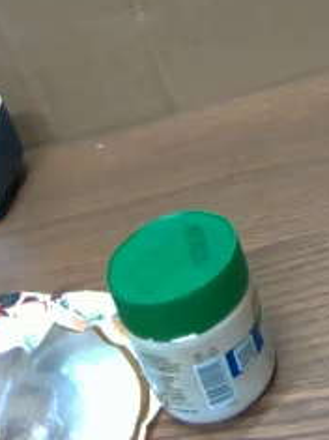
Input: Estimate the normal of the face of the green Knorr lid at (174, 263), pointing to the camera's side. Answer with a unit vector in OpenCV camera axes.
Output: (-0.33, -0.76, -0.56)
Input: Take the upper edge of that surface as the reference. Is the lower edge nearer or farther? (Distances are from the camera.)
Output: Nearer.
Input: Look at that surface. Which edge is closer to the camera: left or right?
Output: Right.
